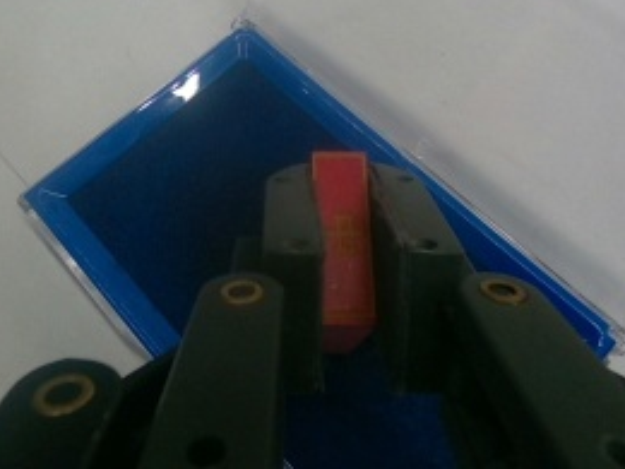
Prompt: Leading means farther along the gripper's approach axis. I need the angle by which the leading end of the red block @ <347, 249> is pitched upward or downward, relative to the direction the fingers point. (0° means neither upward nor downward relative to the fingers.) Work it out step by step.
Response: Ends: upper <341, 151>; lower <353, 352>
Axis, lower to upper (right, down, forward): x=-0.02, y=-0.91, z=0.42
Fingers: x=-0.04, y=-0.40, z=0.91
Result: 41° up.

